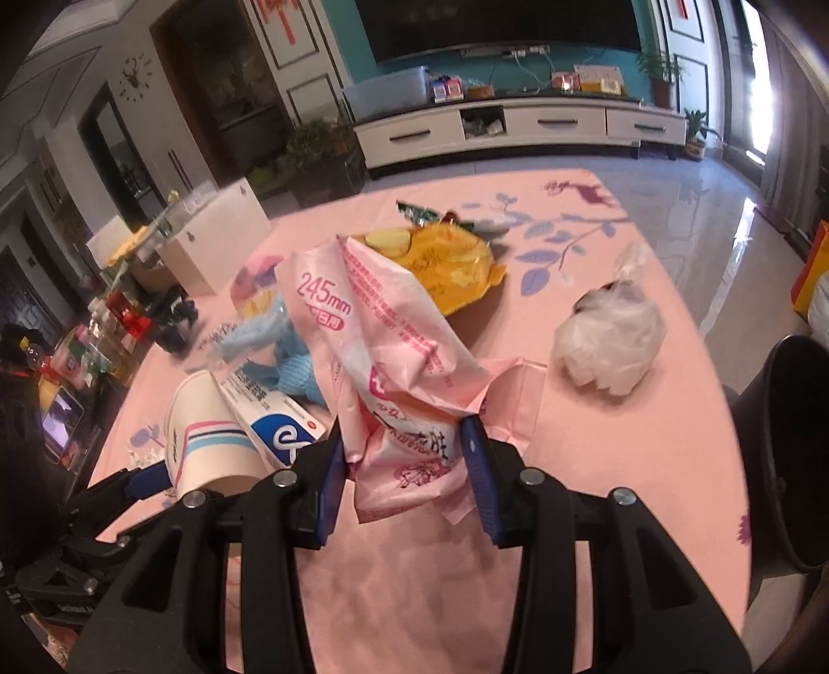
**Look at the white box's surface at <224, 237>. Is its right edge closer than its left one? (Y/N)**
N

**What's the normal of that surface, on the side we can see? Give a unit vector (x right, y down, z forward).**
[0.94, 0.03, -0.35]

